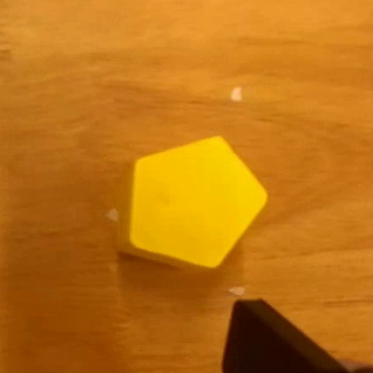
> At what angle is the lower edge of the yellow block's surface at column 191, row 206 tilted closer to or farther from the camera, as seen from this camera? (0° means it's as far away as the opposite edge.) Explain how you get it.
Normal (right, down, forward): [0.23, -0.11, -0.97]
Result: closer by 5°
